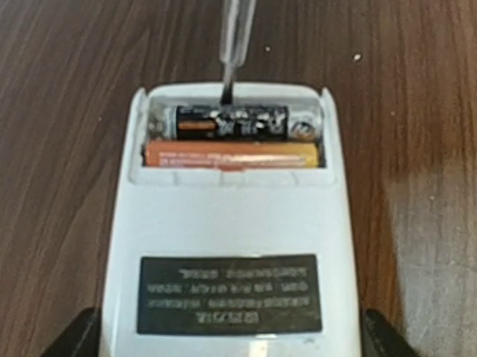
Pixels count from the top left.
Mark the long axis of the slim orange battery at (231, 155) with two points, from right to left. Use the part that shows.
(318, 157) and (145, 152)
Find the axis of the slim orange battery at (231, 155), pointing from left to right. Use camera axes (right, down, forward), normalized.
(1.00, 0.03, 0.01)
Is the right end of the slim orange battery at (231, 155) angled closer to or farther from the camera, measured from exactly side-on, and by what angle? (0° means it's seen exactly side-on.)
0°
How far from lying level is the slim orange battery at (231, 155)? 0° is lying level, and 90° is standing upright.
26°
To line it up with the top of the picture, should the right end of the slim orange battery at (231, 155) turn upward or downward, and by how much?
turn it up by 2°
